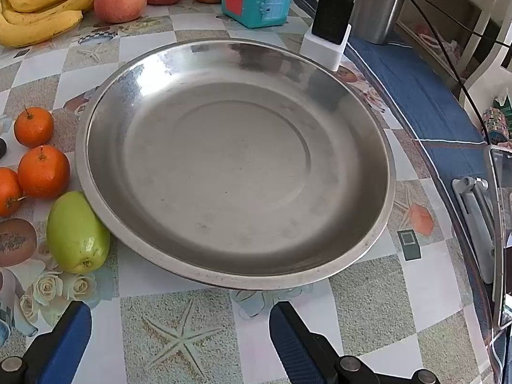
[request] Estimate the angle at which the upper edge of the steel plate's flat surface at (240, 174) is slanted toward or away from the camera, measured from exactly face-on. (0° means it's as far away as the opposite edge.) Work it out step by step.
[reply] Normal (right, down, forward): [0.18, -0.54, -0.82]
Result: 37° away
